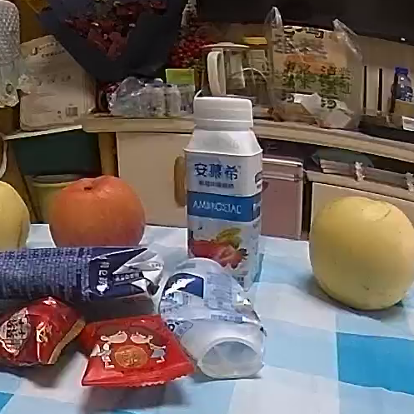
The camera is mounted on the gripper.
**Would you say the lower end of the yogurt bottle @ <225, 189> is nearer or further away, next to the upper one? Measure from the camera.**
further away

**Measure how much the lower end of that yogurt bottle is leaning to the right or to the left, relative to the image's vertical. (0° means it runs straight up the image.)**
0 degrees

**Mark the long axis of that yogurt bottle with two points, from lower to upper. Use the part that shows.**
<223, 283> and <223, 96>

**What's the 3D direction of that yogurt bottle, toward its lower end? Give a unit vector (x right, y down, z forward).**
[-0.02, 0.98, 0.17]

